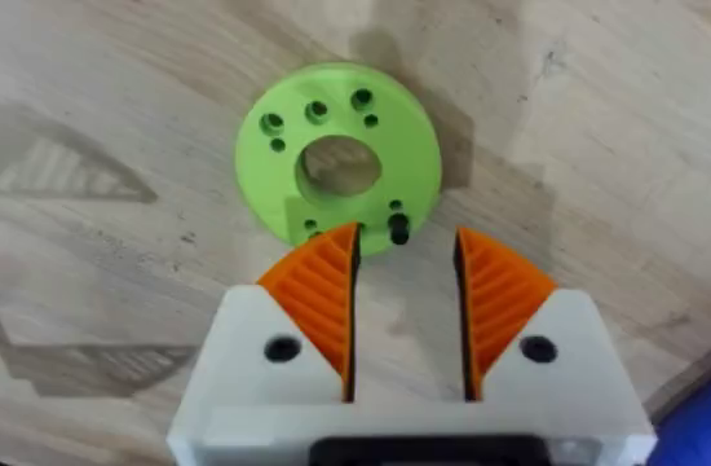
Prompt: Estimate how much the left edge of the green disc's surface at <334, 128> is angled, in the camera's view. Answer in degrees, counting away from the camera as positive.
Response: 6

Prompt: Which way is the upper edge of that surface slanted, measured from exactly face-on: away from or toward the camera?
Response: Toward

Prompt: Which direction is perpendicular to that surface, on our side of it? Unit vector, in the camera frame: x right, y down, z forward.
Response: [-0.05, 0.52, -0.85]

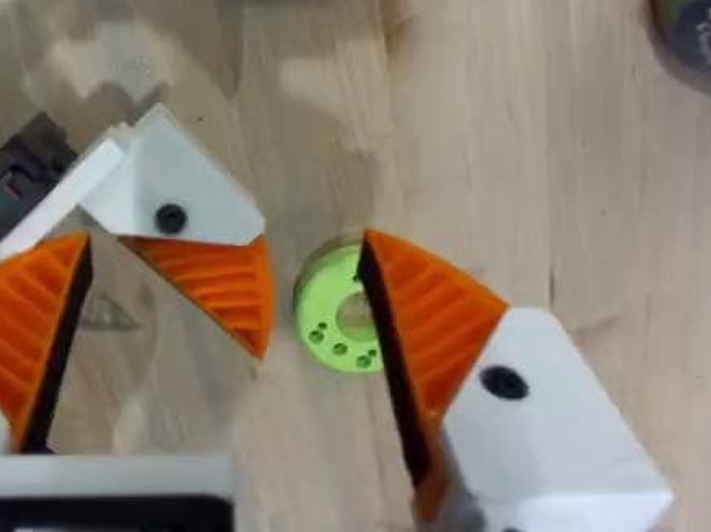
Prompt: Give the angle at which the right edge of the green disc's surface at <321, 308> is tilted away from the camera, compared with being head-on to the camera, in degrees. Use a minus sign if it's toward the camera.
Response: 10

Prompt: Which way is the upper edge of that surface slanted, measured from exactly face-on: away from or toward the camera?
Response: Toward

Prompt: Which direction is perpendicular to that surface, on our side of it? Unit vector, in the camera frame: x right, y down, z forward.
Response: [0.21, 0.40, -0.89]

